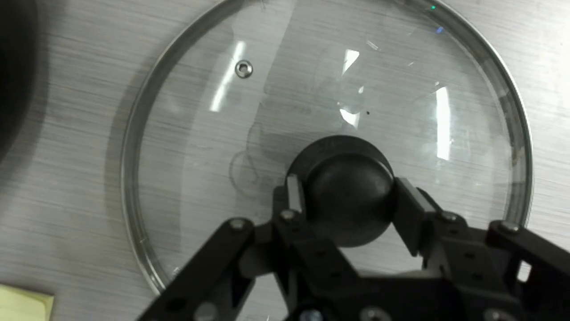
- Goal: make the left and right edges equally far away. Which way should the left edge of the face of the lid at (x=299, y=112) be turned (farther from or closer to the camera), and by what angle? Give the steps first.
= Normal (right, down, forward): x=0.03, y=0.08, z=-1.00
Result: Turn it 4° farther from the camera
